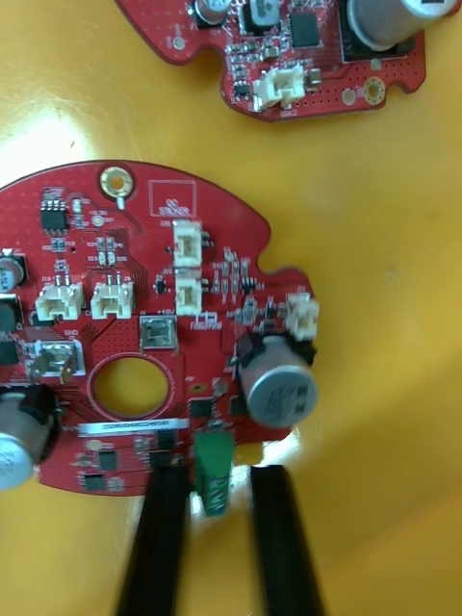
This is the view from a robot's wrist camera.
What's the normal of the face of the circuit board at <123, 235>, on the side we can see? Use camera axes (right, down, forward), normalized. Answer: [0.11, 0.42, -0.90]
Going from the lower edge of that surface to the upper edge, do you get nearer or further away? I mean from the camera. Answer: nearer
